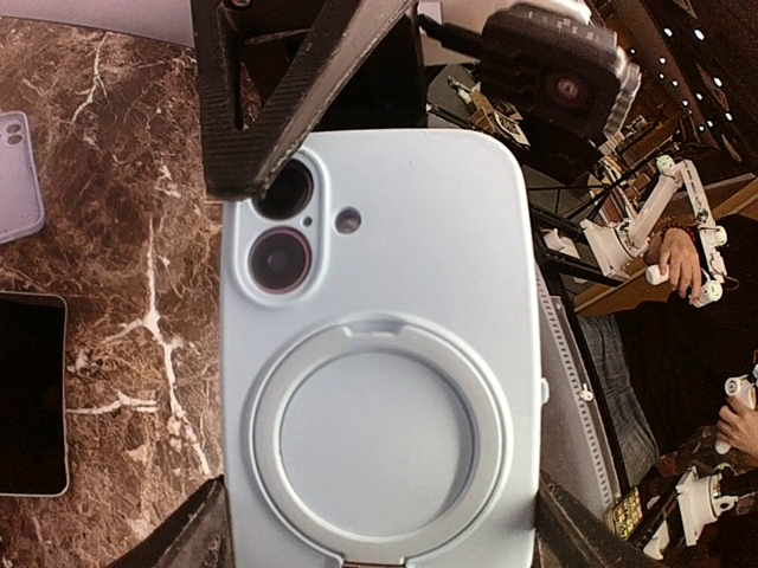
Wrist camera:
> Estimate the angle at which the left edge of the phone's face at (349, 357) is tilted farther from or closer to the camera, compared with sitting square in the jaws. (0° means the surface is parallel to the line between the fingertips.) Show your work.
Normal (right, down, forward): (-0.04, -0.15, -0.99)
Line between the fingertips: (1.00, -0.02, 0.01)
Result: 3 deg farther
